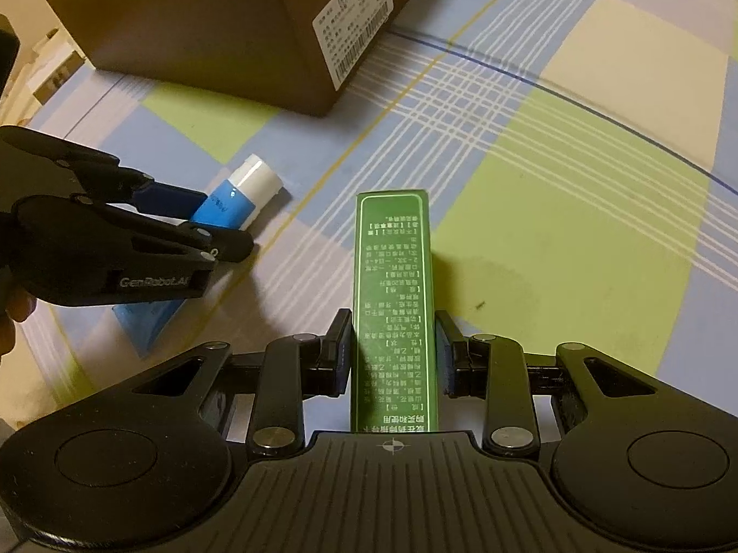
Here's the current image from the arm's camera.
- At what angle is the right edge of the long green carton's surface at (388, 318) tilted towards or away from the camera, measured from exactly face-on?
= 4 degrees towards the camera.
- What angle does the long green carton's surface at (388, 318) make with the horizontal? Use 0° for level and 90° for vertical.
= 3 degrees.
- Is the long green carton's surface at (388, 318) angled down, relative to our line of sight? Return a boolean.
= False
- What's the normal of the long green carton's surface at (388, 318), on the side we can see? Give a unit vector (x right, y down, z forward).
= x=-0.12, y=-0.36, z=-0.93
